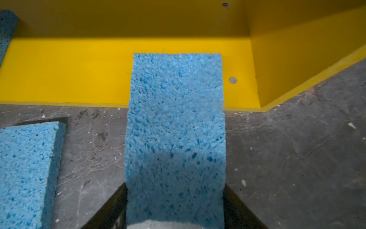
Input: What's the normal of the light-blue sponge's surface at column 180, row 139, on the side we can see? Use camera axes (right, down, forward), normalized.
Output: x=0.01, y=-0.27, z=-0.96
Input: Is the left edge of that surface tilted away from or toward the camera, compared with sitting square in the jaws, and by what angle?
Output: Away by 3°
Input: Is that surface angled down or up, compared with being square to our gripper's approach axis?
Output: Up
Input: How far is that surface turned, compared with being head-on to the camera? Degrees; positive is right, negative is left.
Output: 0
